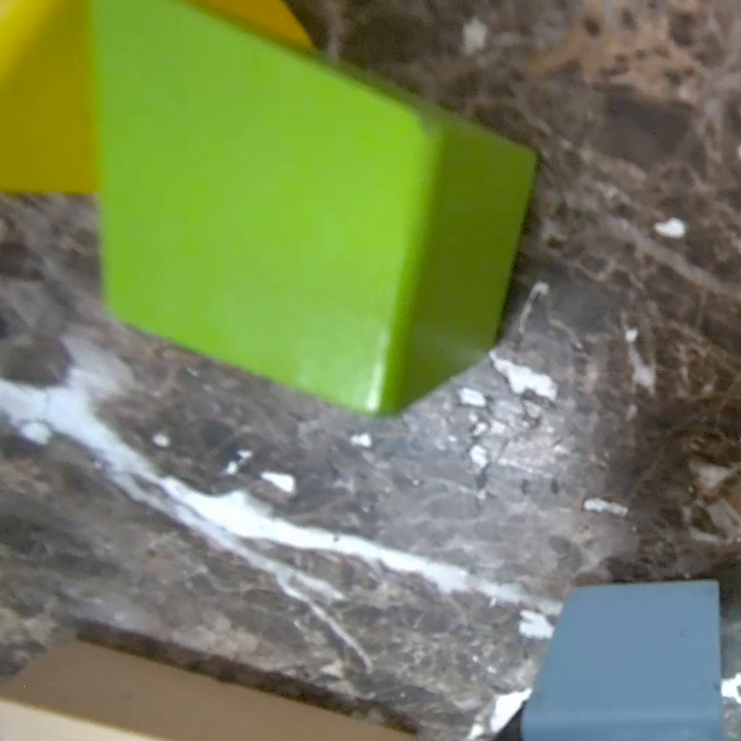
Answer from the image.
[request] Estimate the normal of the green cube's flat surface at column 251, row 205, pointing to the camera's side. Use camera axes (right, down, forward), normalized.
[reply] x=-0.52, y=0.30, z=-0.80
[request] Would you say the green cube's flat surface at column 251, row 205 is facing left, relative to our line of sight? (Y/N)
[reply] Y
